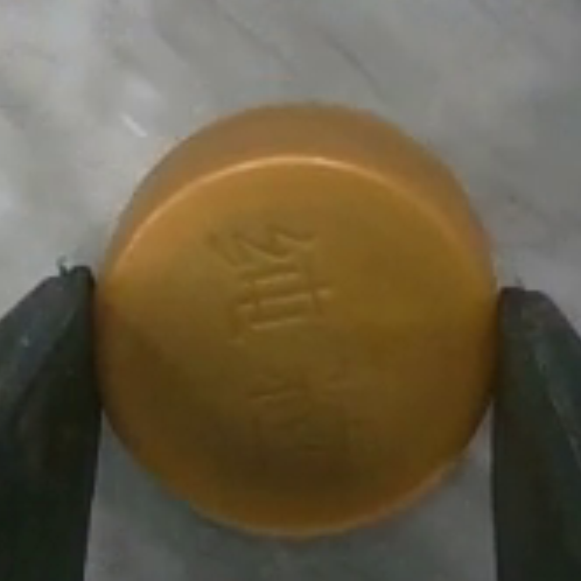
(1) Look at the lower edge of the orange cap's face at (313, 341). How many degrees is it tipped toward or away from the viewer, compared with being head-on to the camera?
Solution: away by 19 deg
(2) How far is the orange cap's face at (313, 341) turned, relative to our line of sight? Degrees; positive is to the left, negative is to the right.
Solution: 2
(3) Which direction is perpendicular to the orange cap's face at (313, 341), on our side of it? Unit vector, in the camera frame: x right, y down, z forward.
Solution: (-0.05, 0.29, -0.96)
